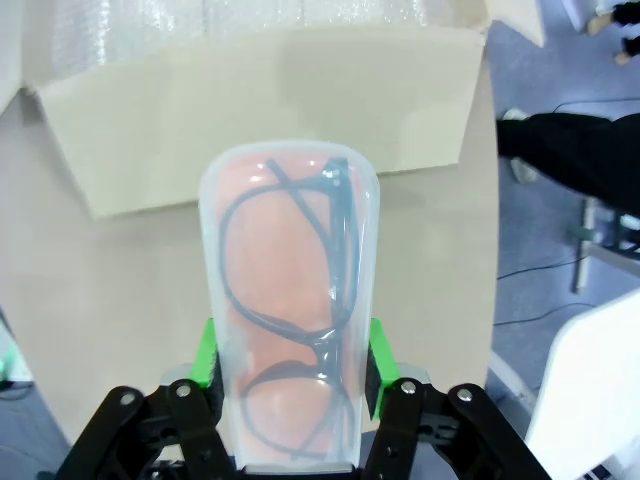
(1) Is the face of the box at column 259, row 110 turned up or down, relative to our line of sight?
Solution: Down.
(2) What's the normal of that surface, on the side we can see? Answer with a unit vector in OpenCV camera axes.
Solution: x=0.20, y=0.71, z=-0.68
